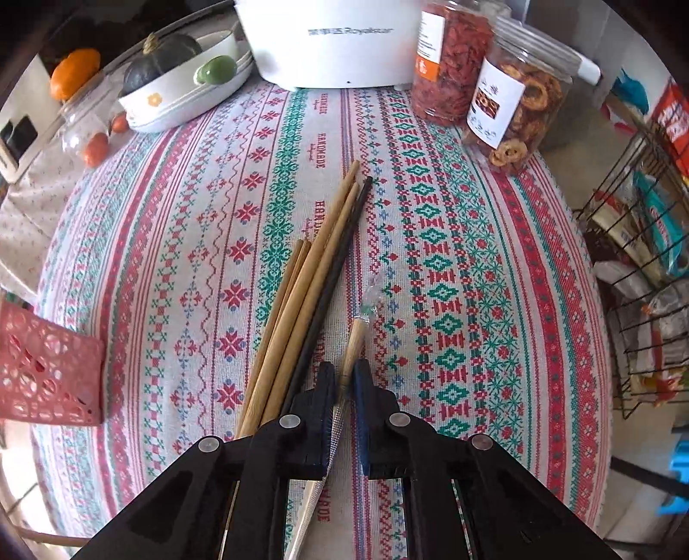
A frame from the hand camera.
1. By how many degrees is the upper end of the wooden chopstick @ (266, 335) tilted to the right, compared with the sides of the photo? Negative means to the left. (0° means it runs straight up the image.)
19
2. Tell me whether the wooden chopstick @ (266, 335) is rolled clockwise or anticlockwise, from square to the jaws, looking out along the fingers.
clockwise
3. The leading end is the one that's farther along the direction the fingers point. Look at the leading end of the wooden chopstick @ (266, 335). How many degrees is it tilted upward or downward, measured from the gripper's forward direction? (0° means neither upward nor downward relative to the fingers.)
57° up
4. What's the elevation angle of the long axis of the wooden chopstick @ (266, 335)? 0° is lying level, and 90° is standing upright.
2°
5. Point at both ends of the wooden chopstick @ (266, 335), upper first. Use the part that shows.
(302, 240) and (237, 432)
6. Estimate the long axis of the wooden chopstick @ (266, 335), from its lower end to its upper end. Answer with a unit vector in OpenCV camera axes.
[0.27, -0.89, 0.38]
